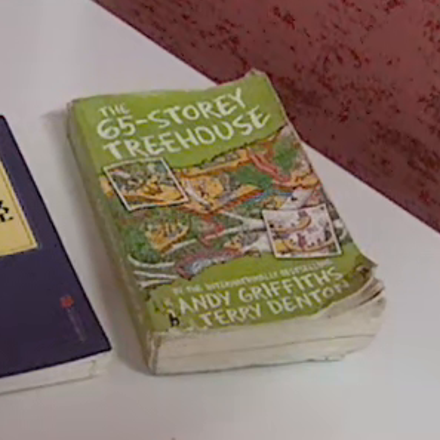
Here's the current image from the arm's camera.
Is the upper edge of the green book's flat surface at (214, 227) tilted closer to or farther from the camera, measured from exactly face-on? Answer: Farther from the camera
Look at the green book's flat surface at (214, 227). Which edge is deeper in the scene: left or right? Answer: The right edge
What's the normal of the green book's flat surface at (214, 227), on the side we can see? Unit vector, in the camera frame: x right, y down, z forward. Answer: x=0.14, y=-0.77, z=-0.63
